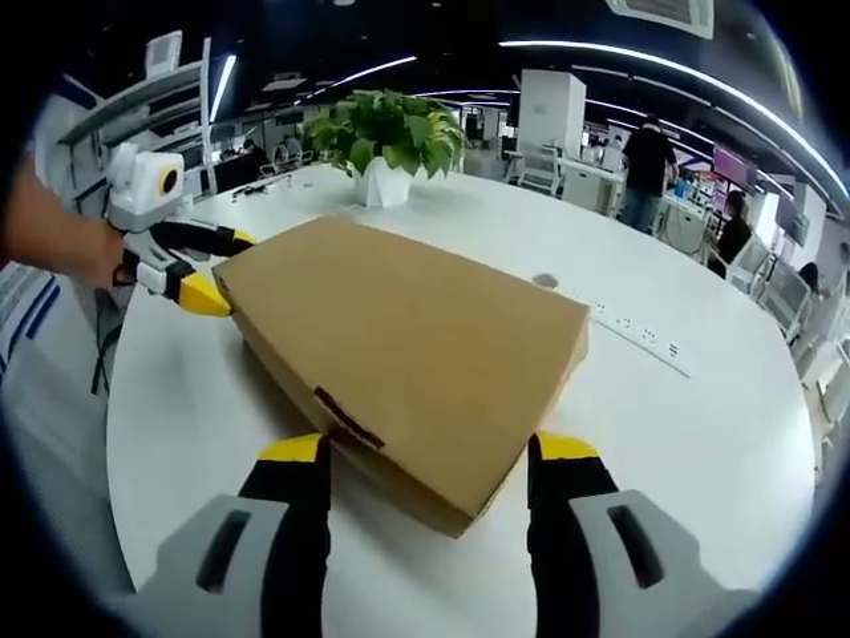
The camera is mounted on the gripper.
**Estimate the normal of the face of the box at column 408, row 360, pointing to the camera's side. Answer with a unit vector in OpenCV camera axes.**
[-0.01, -0.79, -0.61]

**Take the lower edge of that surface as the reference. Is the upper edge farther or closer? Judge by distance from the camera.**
Farther.

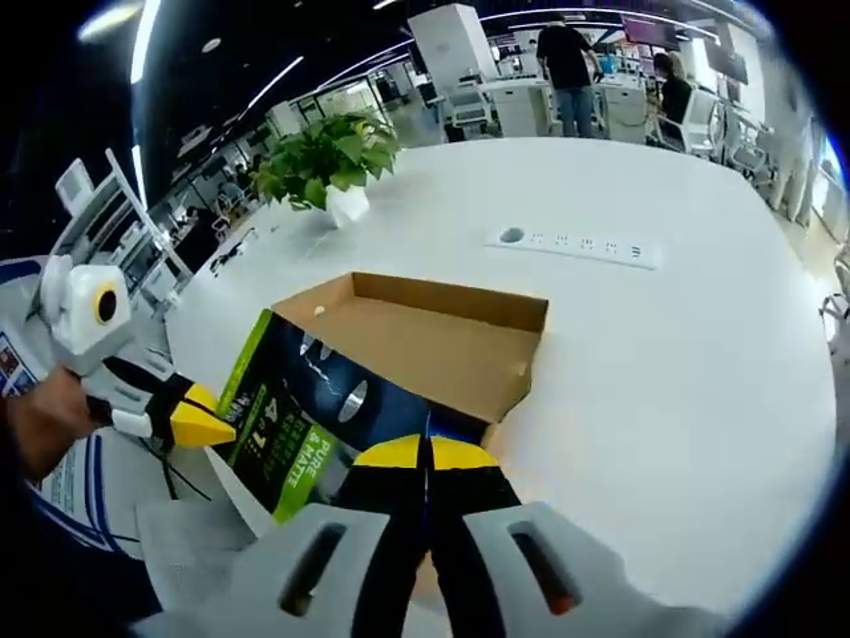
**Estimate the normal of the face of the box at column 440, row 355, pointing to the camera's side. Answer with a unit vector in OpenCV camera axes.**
[-0.06, -0.91, -0.41]

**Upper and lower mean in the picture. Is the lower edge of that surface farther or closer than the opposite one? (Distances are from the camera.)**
Closer.

